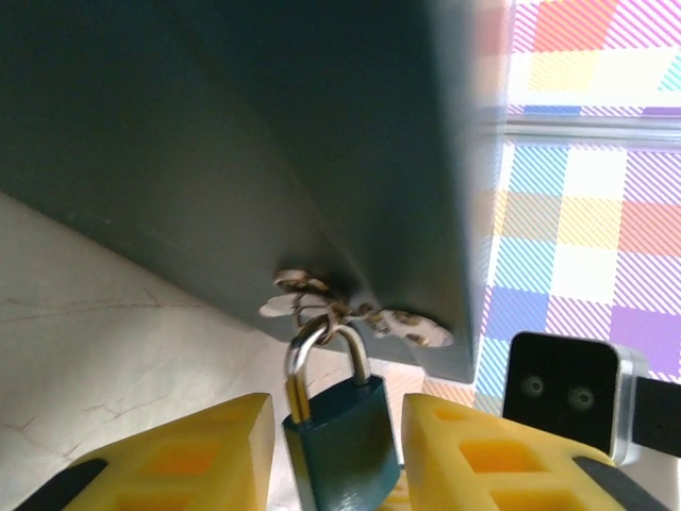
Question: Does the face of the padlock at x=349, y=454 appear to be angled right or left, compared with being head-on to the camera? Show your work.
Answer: Normal (right, down, forward): [0.62, 0.00, -0.79]
Result: Right.

